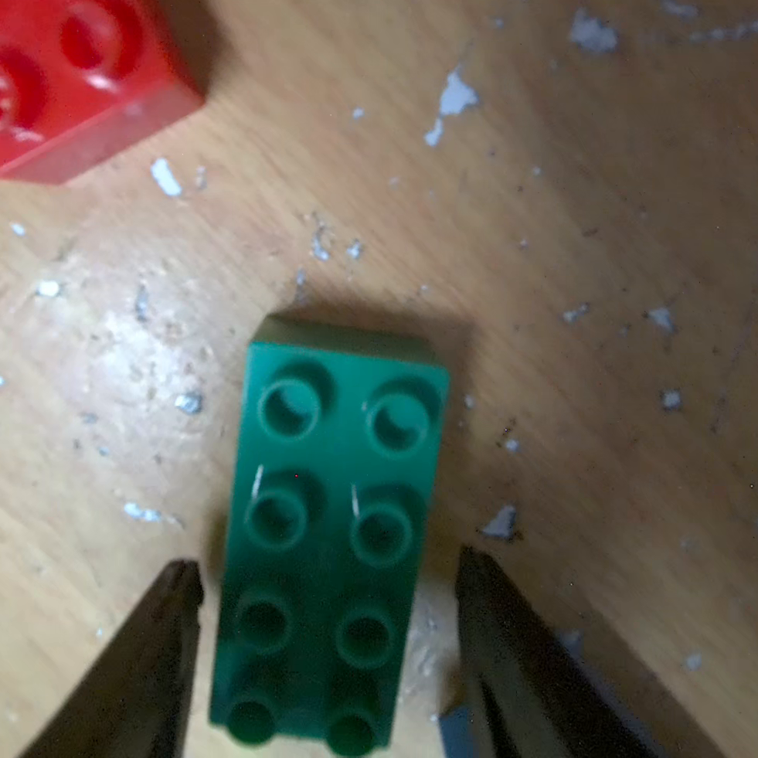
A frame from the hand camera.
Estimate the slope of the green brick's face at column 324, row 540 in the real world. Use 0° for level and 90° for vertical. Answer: 2 deg.
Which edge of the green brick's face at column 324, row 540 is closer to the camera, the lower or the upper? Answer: Upper.
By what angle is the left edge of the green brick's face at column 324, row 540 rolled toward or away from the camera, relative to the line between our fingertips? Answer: 0 deg.
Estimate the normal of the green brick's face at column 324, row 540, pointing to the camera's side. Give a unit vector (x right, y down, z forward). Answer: [0.12, 0.27, -0.96]
